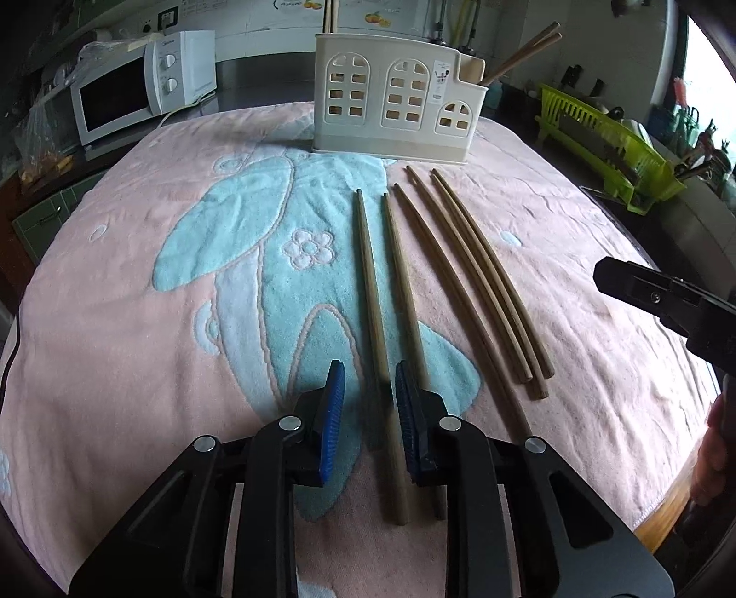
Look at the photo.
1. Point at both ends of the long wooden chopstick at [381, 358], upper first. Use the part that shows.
[358, 189] and [403, 525]
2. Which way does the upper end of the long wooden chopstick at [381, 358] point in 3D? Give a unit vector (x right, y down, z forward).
x=-0.10, y=-0.80, z=0.59
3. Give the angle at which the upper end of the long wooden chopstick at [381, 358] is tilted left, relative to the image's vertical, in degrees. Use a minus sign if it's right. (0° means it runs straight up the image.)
8
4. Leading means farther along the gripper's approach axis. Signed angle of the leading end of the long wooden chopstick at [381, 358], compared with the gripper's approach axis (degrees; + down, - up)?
-38
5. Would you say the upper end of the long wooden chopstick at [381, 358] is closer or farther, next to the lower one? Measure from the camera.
Farther.
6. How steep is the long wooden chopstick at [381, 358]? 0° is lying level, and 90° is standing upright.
1 degree.
